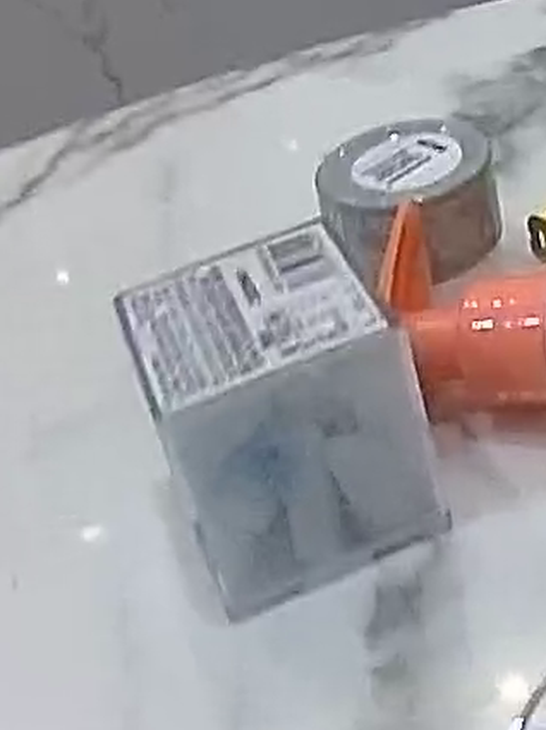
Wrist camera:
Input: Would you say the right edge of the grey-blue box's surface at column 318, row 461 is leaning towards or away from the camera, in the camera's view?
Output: away
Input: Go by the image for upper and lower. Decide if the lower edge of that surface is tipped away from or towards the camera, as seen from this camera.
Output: away
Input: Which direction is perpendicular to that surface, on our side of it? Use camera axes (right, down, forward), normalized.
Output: (0.26, 0.46, -0.85)
